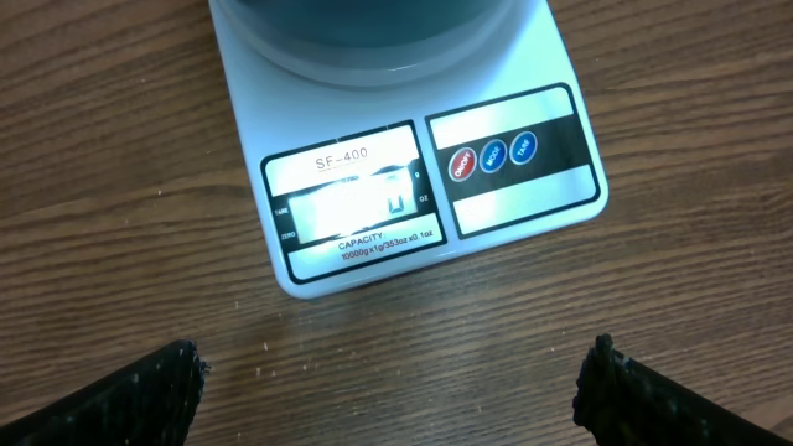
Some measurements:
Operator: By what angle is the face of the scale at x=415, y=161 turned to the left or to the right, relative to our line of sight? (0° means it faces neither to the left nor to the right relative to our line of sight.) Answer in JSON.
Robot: {"direction": "right", "degrees": 6}
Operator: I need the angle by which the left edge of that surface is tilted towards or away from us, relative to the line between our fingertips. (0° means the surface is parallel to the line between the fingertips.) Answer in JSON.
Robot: {"direction": "towards", "degrees": 4}
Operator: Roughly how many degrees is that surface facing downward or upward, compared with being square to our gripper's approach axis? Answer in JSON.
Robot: {"direction": "up", "degrees": 30}
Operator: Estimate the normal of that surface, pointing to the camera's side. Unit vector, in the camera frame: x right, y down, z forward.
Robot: x=0.06, y=-0.07, z=-1.00
